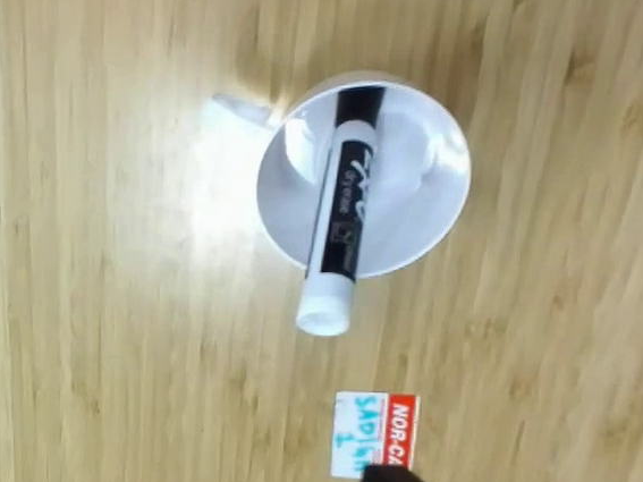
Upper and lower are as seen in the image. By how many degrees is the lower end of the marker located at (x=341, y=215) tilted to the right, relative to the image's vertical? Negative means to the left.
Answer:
-10
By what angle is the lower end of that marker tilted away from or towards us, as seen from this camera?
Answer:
36 degrees towards us.
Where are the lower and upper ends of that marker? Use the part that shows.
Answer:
(x=320, y=336) and (x=362, y=86)
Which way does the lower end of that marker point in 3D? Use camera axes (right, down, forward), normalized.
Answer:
(-0.11, 0.82, -0.56)
